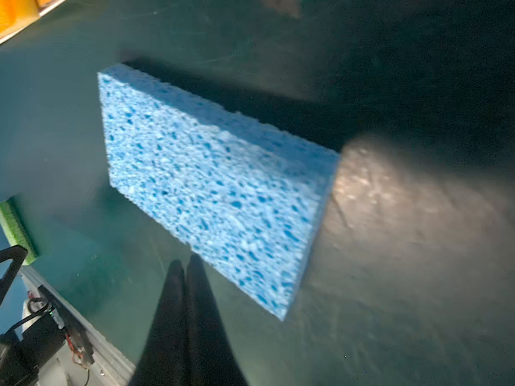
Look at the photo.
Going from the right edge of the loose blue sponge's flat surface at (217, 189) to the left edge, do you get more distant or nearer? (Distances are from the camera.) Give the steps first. Normal (right, down, forward): x=-0.45, y=0.52, z=-0.73
Result: More distant
